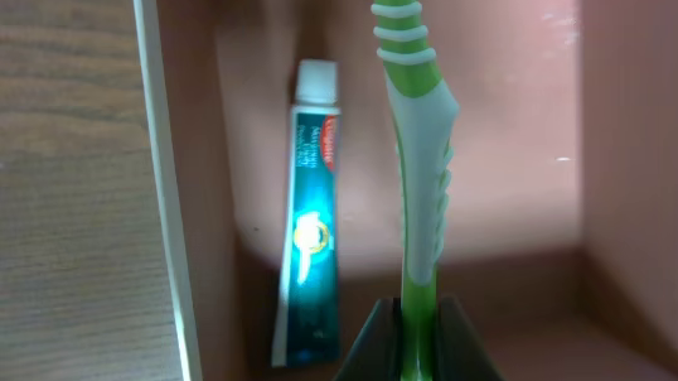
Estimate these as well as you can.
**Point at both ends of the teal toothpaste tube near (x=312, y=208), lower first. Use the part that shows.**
(x=305, y=366) and (x=319, y=61)

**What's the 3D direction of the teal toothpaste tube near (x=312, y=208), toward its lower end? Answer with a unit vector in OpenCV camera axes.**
(-0.05, 0.97, 0.25)

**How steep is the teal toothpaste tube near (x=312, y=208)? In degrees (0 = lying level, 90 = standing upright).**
6°

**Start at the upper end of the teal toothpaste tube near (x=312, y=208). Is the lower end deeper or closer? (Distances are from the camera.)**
deeper

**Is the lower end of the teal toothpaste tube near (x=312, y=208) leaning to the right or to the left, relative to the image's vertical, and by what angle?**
2° left

